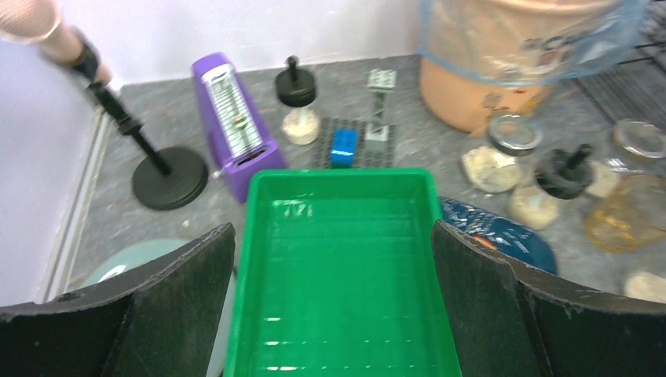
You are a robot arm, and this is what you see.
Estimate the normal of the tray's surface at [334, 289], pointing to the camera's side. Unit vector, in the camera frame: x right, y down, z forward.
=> x=-0.02, y=-0.54, z=-0.84
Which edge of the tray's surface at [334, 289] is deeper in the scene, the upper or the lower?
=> upper
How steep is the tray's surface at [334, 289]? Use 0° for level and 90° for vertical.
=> 1°
